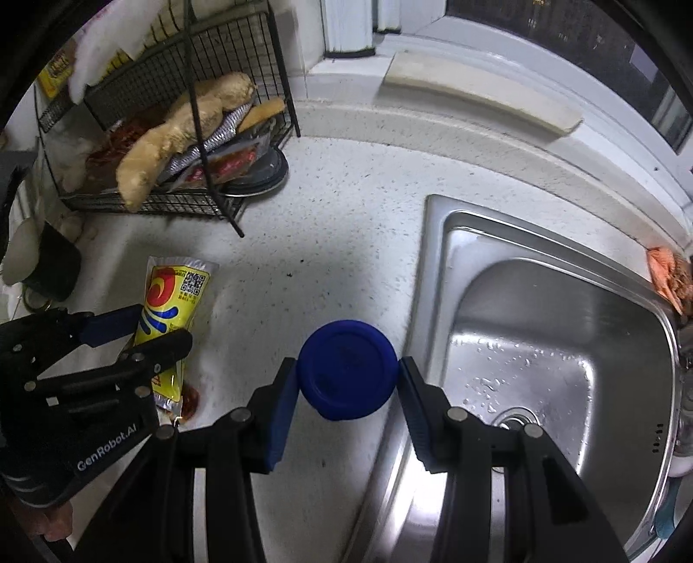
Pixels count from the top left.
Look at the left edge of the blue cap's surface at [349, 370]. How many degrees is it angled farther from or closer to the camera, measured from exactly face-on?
5 deg farther
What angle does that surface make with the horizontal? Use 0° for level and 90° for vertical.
8 deg
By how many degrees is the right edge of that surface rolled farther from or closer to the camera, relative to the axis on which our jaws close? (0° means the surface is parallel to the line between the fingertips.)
5 deg closer
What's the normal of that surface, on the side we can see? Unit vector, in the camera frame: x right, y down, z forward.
x=-0.09, y=-0.31, z=-0.95
